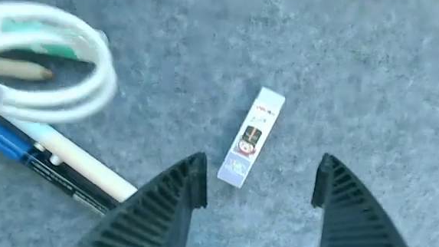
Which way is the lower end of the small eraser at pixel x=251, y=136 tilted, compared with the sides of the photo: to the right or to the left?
Left.
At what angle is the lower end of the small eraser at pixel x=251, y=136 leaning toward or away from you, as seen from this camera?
4° away.
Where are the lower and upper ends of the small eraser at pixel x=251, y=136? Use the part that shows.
x=228, y=183 and x=273, y=91
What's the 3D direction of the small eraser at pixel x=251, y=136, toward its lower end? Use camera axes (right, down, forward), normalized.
[-0.44, 0.89, 0.07]
